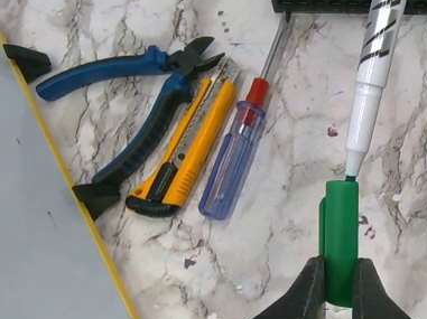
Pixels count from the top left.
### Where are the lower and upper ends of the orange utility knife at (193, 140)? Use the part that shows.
(153, 219) and (234, 62)

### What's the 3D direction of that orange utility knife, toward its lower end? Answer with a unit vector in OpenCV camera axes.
x=-0.42, y=0.87, z=-0.26

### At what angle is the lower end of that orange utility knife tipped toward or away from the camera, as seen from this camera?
17 degrees toward

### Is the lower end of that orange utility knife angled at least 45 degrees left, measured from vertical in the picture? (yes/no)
no

